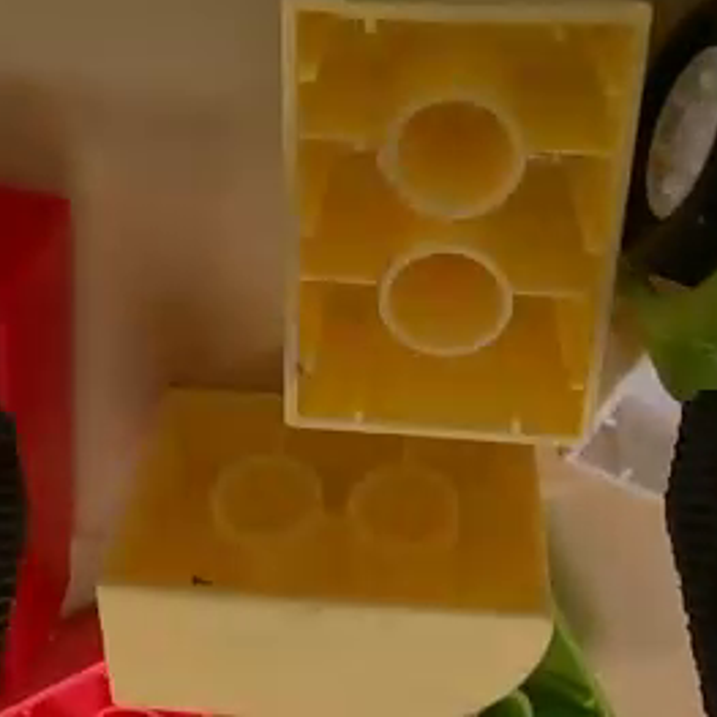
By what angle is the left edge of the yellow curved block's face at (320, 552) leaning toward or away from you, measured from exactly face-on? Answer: 0 deg.
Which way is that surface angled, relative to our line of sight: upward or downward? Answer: Upward.
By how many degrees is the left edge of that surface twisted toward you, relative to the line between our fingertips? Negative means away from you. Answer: 1
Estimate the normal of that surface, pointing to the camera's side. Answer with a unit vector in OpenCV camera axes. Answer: x=0.02, y=-0.71, z=-0.70
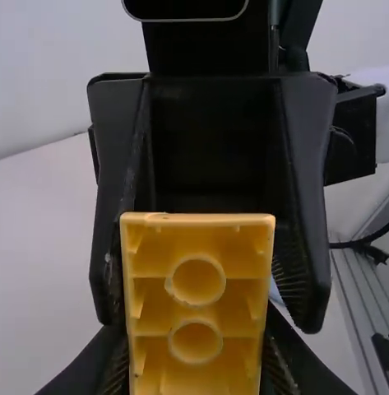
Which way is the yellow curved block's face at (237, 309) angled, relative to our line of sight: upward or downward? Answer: Downward.
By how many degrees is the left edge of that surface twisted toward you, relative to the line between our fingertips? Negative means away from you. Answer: 1
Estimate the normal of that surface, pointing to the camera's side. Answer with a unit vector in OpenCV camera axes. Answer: x=0.02, y=0.20, z=-0.98
